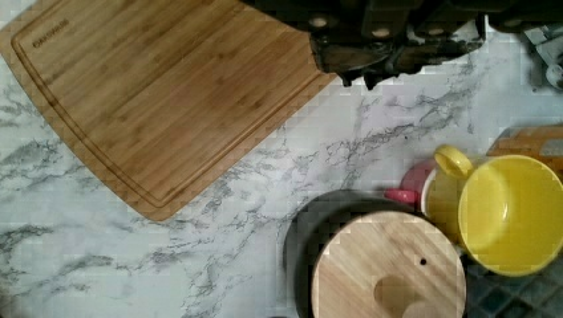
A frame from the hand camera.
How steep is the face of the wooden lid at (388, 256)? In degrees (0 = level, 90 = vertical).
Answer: 3°
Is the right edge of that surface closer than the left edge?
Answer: No
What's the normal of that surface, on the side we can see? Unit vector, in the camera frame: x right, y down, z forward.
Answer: (0.11, -0.03, -0.99)
